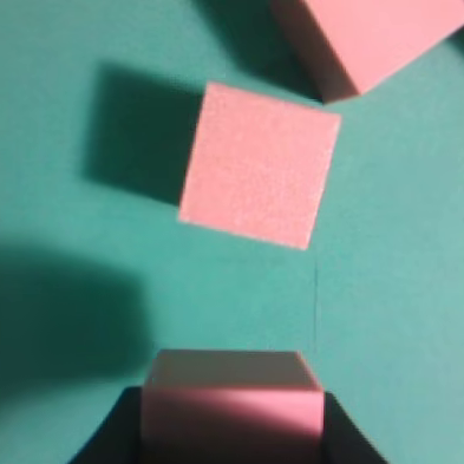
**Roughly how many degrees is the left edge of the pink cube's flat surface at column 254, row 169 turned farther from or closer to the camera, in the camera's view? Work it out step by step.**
Normal (right, down, forward): [0.06, 0.10, -0.99]
Result: 6 degrees closer

